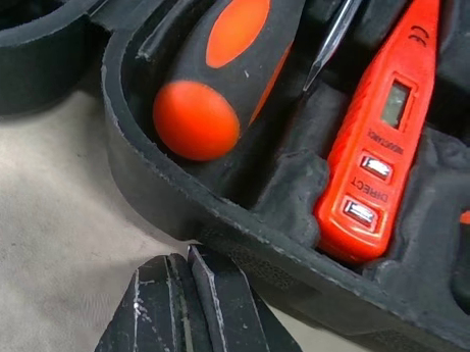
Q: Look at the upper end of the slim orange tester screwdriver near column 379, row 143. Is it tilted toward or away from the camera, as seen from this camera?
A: away from the camera
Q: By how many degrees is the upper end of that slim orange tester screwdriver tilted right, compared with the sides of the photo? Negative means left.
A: 18
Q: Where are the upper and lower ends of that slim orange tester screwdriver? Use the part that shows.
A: column 425, row 0 and column 342, row 260
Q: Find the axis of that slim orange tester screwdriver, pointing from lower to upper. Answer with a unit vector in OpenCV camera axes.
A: (0.34, -0.75, 0.57)
